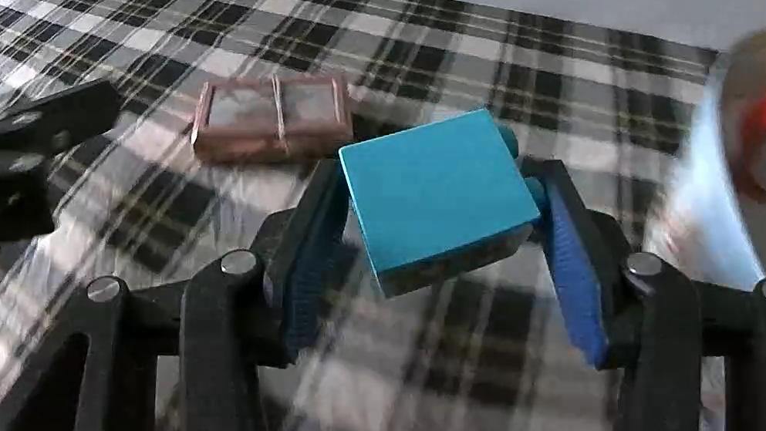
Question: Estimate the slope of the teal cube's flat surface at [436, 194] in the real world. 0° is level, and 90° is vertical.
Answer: 15°

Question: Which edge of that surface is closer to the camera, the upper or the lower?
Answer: lower

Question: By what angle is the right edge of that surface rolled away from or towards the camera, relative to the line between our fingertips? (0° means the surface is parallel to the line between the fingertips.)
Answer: 3° away

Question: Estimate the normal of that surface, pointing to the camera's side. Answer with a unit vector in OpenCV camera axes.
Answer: (-0.05, -0.34, -0.94)

